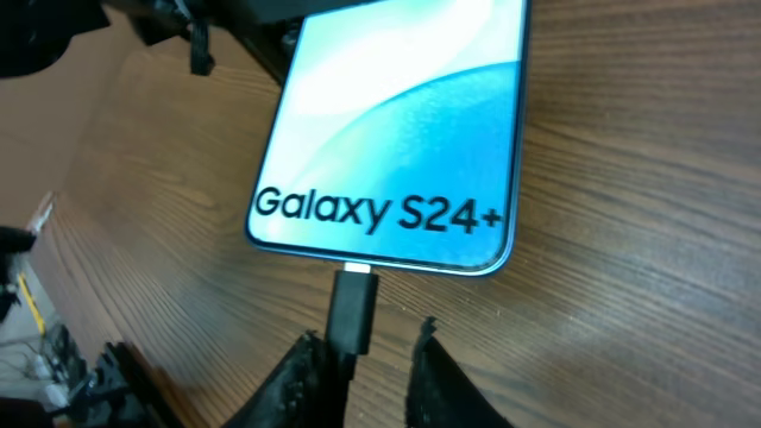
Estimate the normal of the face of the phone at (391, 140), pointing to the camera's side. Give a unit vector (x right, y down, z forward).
[-0.30, -0.31, -0.90]
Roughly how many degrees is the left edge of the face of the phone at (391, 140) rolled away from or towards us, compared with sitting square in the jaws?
Away by 18°
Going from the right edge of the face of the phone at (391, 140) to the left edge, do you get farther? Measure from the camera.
Yes
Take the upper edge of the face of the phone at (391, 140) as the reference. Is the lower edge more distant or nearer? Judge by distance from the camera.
Nearer
